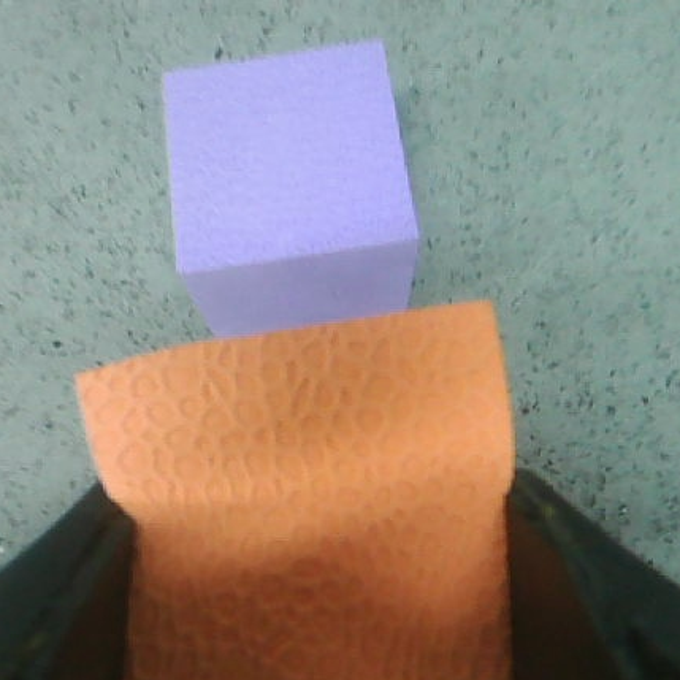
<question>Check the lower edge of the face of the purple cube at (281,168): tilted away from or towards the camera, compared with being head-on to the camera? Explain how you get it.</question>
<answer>Normal (right, down, forward): (-0.01, -0.35, -0.94)
Result: Towards the camera.</answer>
